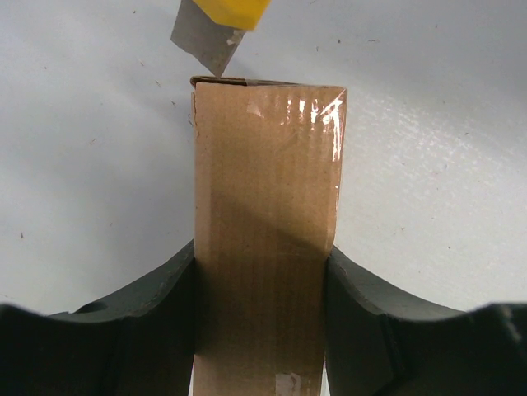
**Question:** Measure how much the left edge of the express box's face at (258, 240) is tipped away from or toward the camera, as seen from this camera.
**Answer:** 3° away from the camera

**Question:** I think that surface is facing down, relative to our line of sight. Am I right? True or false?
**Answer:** True

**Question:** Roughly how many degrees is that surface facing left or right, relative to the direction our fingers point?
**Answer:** 1° left

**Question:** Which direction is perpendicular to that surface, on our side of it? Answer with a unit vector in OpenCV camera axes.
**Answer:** [-0.03, 0.12, -0.99]

